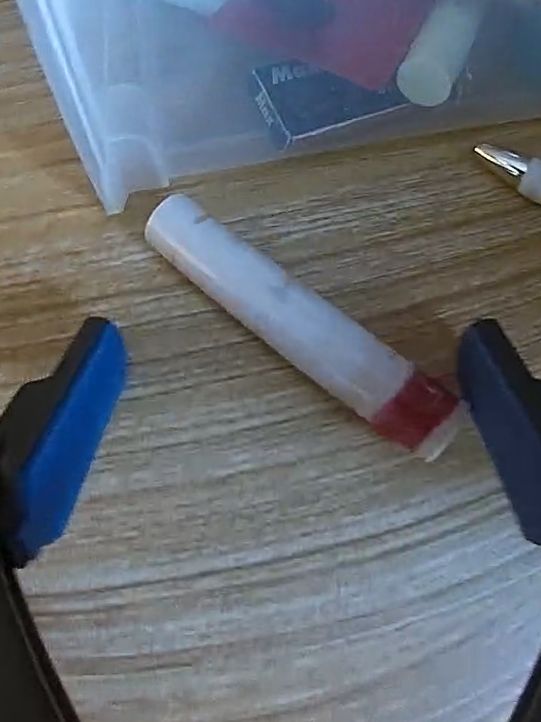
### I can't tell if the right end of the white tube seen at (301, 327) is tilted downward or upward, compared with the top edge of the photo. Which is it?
Down

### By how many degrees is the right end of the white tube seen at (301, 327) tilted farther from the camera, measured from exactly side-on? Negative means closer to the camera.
-14

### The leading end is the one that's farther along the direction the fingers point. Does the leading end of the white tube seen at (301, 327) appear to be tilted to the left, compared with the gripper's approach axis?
Yes

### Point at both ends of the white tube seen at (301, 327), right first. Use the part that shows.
(452, 438) and (155, 208)

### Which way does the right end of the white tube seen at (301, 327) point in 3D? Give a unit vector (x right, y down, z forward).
(0.75, 0.62, -0.22)

